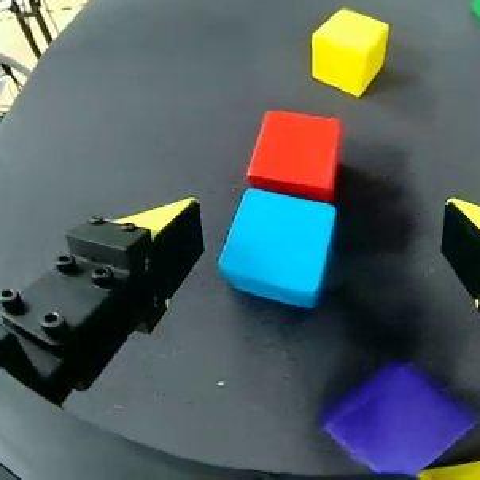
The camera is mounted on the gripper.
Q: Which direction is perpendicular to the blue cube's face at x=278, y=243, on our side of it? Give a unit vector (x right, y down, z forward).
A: x=-0.20, y=-0.35, z=-0.91
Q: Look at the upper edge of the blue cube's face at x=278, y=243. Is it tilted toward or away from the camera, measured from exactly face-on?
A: away
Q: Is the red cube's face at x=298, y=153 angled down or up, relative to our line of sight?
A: up
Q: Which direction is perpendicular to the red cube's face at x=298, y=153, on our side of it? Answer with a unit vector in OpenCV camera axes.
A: x=-0.19, y=-0.31, z=-0.93
